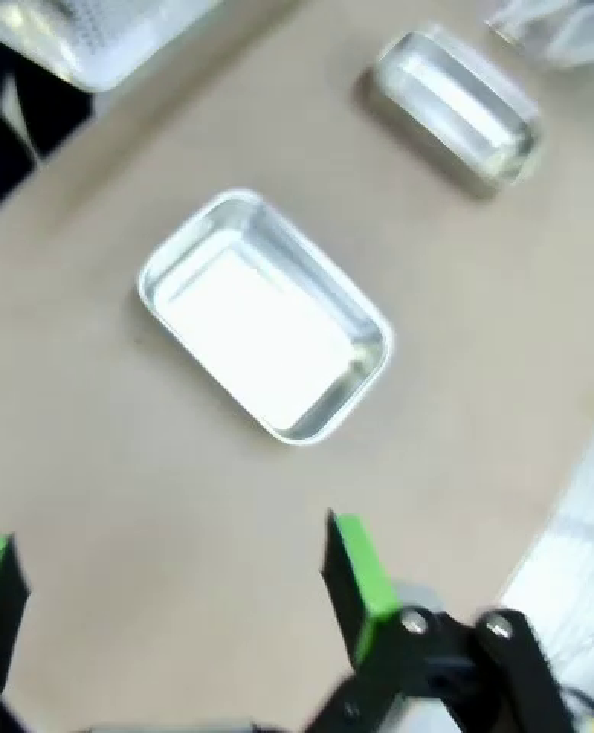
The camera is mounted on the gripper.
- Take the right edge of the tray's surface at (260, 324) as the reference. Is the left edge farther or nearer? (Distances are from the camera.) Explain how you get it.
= Normal (right, down, forward): [0.29, -0.15, -0.95]
Result: Nearer
